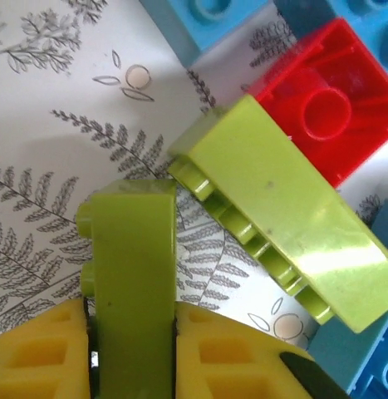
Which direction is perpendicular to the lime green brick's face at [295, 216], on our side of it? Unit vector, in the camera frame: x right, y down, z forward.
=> [0.21, 0.16, -0.96]
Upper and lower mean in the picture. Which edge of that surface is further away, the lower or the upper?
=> the lower edge
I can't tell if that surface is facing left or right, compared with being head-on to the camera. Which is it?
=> right
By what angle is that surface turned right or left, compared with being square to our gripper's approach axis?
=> right by 1°
